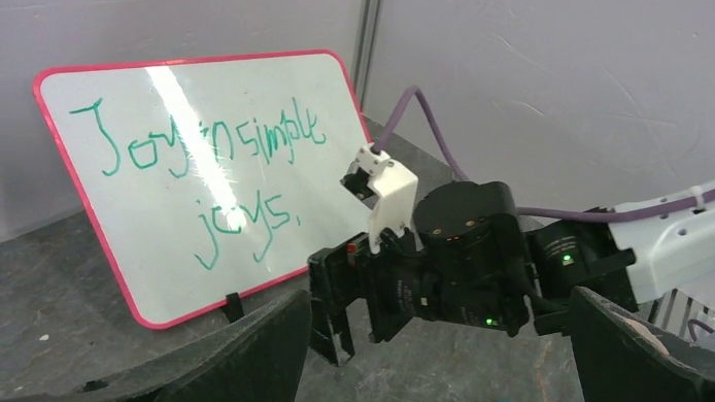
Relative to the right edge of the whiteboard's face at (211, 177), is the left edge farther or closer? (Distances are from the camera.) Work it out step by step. Normal (right, down, forward): (0.47, -0.19, -0.86)
Result: closer
